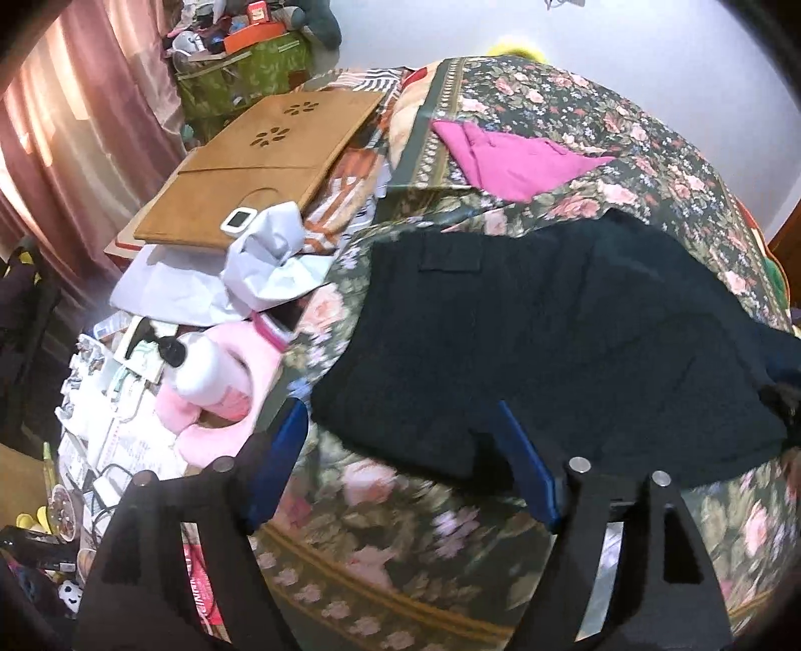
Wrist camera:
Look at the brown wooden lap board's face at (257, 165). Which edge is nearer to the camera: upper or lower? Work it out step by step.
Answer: Normal (right, down, forward): [0.02, -0.45, -0.90]
Result: Lower
